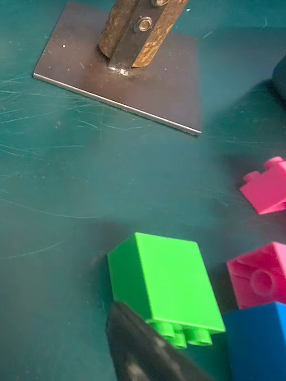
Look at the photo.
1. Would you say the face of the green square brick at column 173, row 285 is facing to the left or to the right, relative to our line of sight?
to the right
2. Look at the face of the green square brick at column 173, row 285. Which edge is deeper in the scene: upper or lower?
the upper edge
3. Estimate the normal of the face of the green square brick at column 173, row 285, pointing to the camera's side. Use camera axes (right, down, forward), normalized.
x=0.51, y=-0.48, z=-0.72
